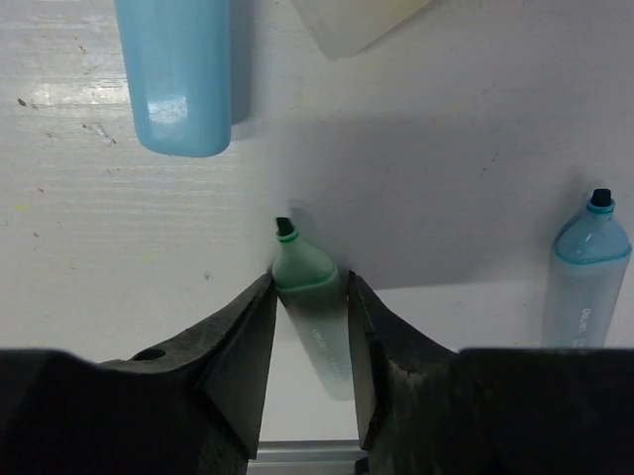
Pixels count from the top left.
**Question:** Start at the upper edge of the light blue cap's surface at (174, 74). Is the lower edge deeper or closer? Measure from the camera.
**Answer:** deeper

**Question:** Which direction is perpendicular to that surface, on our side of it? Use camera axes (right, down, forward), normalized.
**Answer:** [0.12, 0.54, -0.84]

